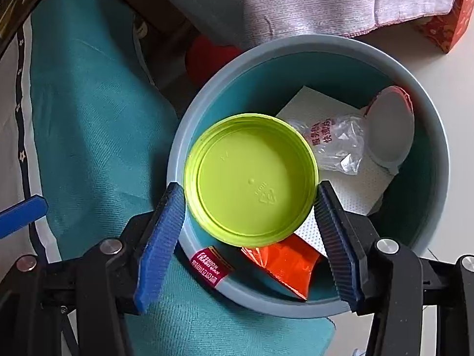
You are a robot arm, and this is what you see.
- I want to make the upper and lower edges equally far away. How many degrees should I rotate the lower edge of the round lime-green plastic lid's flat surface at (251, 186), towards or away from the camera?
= turn it away from the camera by 2°
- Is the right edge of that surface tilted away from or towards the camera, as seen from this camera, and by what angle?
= towards by 2°
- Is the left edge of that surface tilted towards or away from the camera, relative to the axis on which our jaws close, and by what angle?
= away by 3°
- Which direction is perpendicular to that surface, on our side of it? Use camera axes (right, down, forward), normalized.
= [-0.09, -0.07, -0.99]
